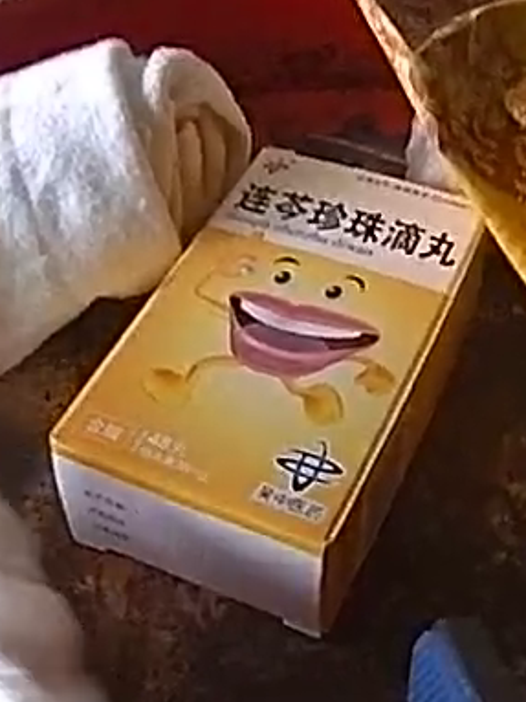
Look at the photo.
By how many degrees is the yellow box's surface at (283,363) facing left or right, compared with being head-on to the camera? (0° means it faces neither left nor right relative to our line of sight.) 1 deg left
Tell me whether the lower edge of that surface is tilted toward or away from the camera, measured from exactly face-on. toward
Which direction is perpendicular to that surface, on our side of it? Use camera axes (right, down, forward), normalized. x=-0.03, y=-0.66, z=-0.75
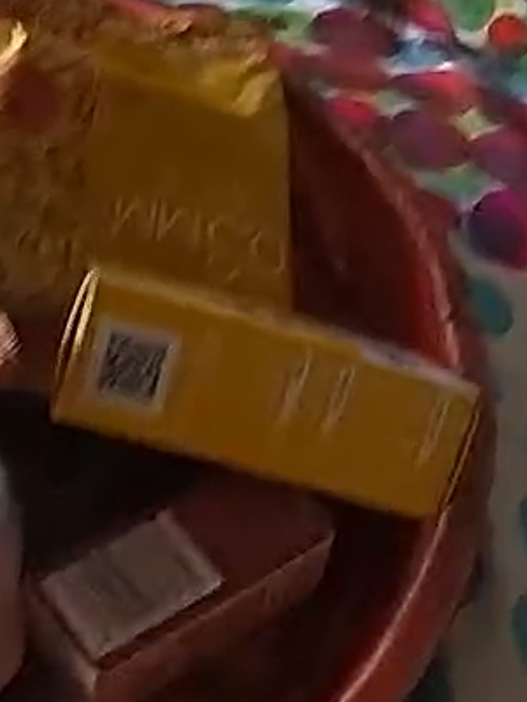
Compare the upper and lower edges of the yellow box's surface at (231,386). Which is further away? lower
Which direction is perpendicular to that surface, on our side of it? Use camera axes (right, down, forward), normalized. x=0.19, y=0.14, z=-0.97
